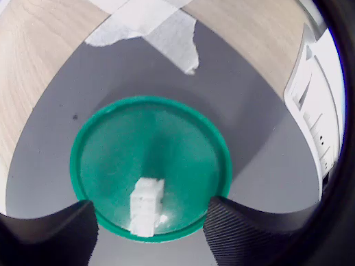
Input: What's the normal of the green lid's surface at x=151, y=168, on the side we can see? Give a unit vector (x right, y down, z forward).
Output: (0.02, 0.05, -1.00)
